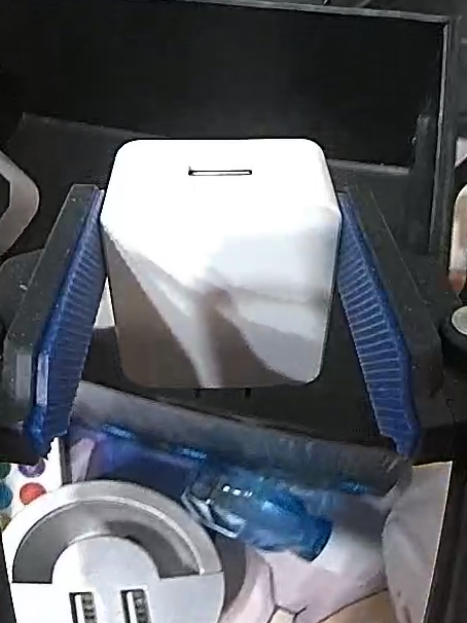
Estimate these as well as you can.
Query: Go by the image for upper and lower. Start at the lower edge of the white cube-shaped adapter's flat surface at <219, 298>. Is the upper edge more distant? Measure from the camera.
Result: nope
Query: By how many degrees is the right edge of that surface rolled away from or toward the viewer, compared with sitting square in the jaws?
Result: 0°
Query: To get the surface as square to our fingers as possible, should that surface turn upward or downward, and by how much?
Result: turn it upward by 6°
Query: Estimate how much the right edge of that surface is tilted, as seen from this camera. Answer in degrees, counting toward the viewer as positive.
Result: -1
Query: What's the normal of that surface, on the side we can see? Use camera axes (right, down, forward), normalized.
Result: (0.03, 0.70, -0.71)
